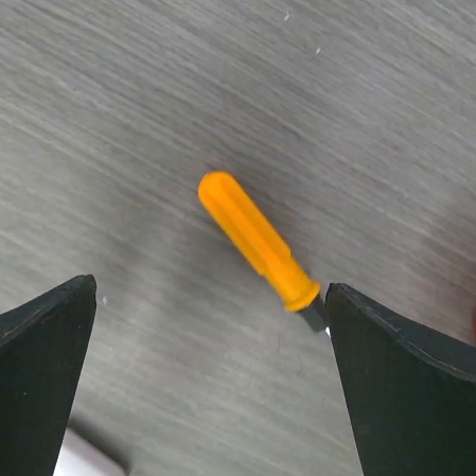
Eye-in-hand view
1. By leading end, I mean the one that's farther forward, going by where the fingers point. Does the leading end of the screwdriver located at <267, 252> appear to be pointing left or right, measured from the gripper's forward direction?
left
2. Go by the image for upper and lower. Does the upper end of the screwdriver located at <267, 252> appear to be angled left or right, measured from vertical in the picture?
left
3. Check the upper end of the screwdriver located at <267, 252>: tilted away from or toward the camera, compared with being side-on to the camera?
toward the camera
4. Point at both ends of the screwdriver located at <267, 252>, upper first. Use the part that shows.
<204, 176> and <332, 333>
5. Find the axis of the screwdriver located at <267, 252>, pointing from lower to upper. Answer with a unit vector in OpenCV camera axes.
x=-0.63, y=-0.76, z=-0.14
